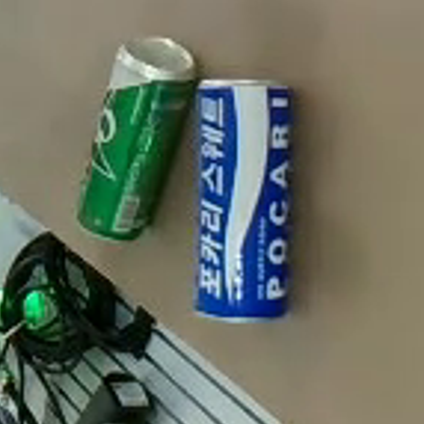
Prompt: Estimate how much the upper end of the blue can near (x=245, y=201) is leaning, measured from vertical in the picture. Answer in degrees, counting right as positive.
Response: 3

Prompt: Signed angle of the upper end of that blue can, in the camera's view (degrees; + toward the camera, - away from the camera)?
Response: 4

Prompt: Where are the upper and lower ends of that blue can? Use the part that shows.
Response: (x=251, y=81) and (x=236, y=321)

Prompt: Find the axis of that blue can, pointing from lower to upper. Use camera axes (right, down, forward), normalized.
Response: [0.06, -0.99, -0.09]

